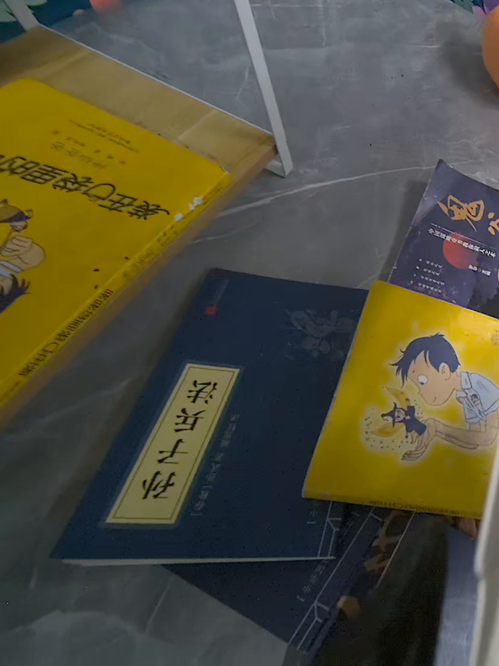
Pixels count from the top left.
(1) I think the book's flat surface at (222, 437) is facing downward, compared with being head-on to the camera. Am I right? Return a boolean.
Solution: false
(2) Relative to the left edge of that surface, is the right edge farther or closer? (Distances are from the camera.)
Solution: closer
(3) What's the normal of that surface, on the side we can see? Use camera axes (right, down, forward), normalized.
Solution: (-0.20, -0.52, -0.83)
